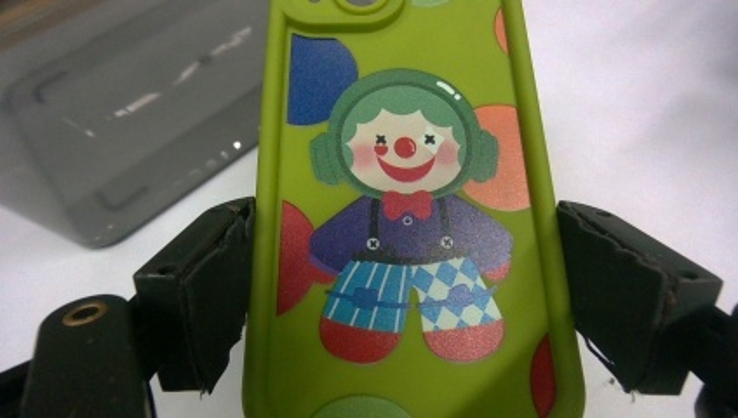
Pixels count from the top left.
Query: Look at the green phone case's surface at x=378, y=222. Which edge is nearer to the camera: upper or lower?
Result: The lower edge.
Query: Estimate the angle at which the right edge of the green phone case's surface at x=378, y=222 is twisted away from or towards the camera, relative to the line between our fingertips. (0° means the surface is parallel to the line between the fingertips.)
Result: 1 degree away from the camera.
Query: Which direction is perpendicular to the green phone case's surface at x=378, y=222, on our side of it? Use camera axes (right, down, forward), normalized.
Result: (0.01, -0.28, -0.96)
